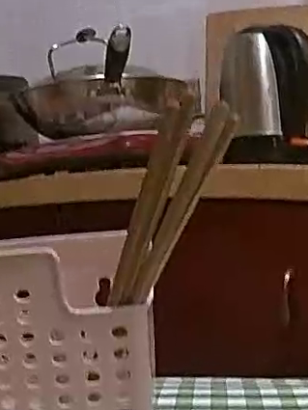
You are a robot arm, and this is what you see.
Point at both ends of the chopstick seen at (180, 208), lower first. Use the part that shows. (131, 312) and (230, 106)
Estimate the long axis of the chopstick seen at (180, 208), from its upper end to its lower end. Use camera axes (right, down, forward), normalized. [-0.37, 0.83, 0.41]
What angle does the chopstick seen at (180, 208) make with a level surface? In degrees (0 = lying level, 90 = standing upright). 56 degrees
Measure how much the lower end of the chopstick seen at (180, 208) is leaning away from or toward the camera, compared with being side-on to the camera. Away from the camera by 25 degrees
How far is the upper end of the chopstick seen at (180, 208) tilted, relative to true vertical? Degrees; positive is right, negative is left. 27
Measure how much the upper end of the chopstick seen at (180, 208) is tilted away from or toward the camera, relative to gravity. Toward the camera by 23 degrees
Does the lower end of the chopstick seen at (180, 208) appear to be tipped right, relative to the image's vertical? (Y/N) N
